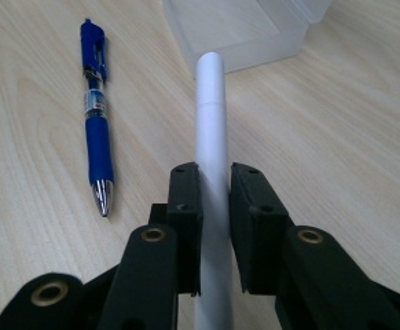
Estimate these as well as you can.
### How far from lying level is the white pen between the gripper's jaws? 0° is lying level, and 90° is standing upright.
13 degrees

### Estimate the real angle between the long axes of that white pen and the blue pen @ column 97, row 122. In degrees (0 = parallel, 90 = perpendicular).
17 degrees

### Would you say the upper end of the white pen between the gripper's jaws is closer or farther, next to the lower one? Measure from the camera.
farther

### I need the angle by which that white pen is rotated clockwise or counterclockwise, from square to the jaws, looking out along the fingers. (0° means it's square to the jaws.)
counterclockwise by 1 degree

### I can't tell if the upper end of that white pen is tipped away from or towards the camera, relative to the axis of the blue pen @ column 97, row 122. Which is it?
towards

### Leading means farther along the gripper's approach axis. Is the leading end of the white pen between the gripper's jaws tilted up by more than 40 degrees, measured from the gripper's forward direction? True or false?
true

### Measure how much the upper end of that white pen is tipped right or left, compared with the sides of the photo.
left by 3 degrees

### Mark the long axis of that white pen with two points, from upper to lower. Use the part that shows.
column 207, row 52 and column 221, row 329

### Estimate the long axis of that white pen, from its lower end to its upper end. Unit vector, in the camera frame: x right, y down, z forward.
[-0.03, -0.96, 0.29]

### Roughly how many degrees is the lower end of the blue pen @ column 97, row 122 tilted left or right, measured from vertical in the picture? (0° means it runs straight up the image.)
right by 3 degrees

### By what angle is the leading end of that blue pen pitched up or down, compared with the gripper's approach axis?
up by 41 degrees

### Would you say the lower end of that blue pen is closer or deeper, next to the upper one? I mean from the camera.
closer

